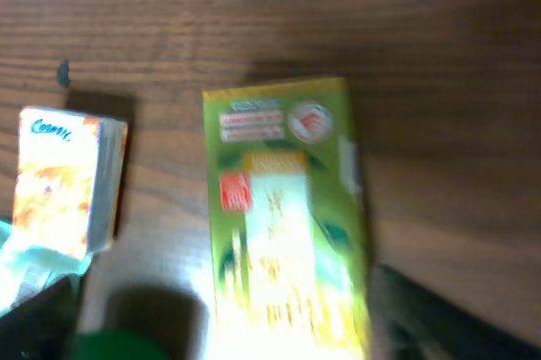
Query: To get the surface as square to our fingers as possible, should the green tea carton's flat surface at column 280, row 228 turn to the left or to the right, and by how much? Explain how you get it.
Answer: Normal (right, down, forward): x=-0.10, y=0.04, z=-0.99
Fingers: x=-0.14, y=-0.42, z=0.90
Result: turn it 15° to the right
